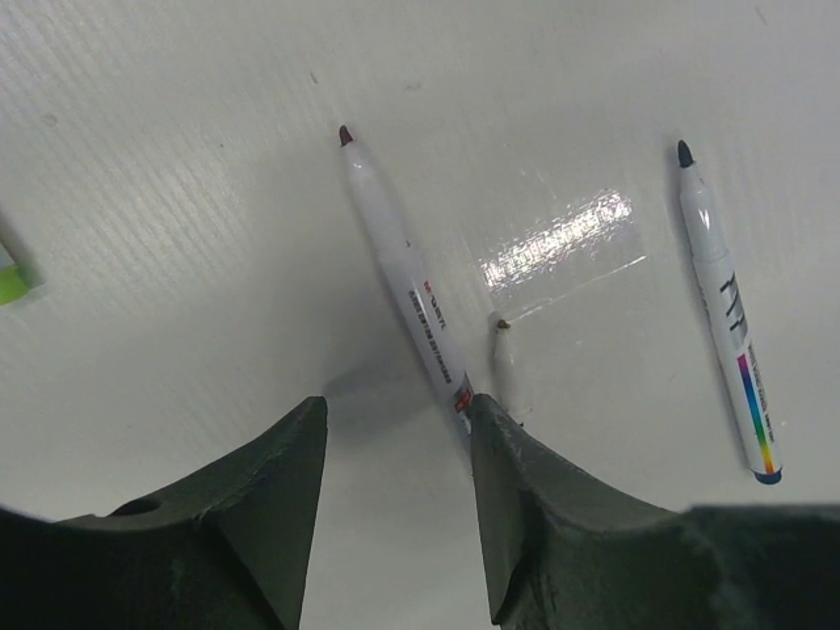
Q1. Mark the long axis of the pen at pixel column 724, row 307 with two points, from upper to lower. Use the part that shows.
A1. column 681, row 140 and column 769, row 483

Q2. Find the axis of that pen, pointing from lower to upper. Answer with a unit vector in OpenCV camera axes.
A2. [-0.44, -0.82, -0.36]

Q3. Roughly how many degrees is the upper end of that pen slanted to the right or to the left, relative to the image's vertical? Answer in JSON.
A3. {"direction": "left", "degrees": 14}

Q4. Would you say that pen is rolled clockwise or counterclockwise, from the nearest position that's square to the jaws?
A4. CCW.

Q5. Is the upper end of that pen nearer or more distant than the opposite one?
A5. Nearer.

